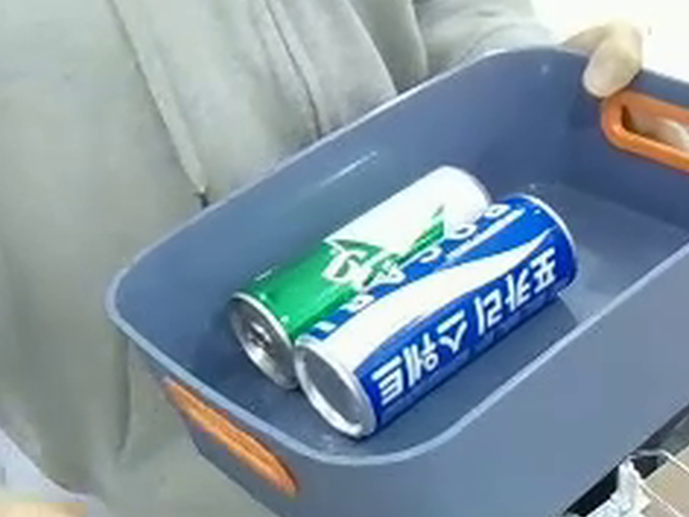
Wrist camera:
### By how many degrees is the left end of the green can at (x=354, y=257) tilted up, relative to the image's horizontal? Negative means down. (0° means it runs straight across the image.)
-34

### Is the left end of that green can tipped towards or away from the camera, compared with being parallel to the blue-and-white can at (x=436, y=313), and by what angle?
Away by 4 deg

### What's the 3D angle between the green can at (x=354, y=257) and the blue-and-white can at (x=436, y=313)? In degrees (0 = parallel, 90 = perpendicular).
4 deg

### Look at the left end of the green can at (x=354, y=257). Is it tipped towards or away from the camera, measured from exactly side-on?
Towards

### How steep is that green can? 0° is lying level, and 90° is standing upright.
1 deg

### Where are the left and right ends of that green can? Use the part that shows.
(x=235, y=340) and (x=476, y=178)

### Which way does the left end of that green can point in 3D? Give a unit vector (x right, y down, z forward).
[-0.75, 0.52, -0.41]

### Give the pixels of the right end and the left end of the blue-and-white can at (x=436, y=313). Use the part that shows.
(x=559, y=221) and (x=315, y=408)

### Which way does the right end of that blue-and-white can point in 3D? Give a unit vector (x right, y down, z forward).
[0.72, -0.52, 0.46]

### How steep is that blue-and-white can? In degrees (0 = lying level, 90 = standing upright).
0 deg

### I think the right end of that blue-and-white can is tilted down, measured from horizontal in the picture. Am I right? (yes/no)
No

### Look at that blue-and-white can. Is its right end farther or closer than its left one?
Farther

